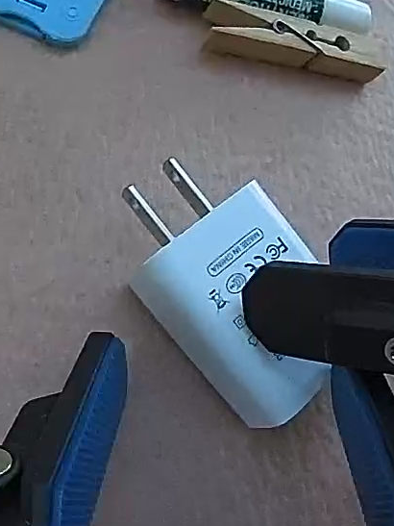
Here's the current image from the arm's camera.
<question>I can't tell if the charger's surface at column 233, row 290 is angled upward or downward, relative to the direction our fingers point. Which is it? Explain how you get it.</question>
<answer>Normal (right, down, forward): (0.30, -0.22, -0.93)
Fingers: (0.04, -0.38, 0.93)
Result: Up</answer>
